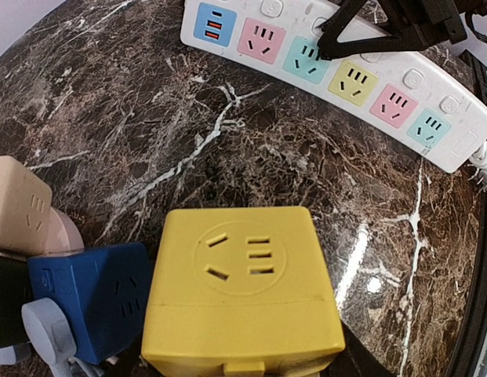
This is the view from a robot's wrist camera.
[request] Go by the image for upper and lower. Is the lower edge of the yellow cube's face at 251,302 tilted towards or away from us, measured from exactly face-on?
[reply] Towards
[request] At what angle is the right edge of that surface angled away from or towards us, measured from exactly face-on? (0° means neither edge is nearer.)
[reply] 2° away
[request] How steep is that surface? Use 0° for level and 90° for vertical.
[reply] 32°
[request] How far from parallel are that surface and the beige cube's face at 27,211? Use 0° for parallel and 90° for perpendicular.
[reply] 88°
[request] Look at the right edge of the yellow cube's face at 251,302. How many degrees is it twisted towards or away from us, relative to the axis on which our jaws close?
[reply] 2° away
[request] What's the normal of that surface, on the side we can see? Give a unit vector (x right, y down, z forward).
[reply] (0.01, -0.79, -0.61)
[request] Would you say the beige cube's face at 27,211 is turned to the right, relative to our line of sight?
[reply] Yes
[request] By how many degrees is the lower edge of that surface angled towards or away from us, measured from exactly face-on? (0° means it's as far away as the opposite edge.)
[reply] 0°
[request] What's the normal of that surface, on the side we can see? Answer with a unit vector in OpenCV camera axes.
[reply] (0.99, -0.03, 0.10)
